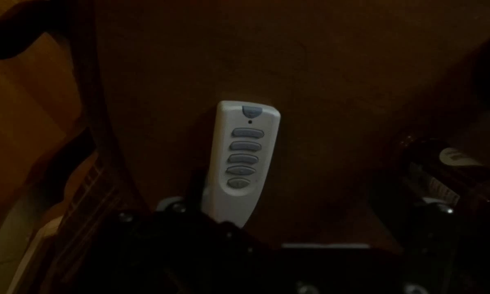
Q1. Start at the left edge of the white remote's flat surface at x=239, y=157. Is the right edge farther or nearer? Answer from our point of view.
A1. farther

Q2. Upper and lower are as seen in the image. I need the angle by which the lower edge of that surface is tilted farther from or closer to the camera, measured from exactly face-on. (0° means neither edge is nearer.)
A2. 24° farther from the camera

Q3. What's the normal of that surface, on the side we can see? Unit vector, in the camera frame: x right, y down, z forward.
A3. (0.22, 0.37, -0.90)

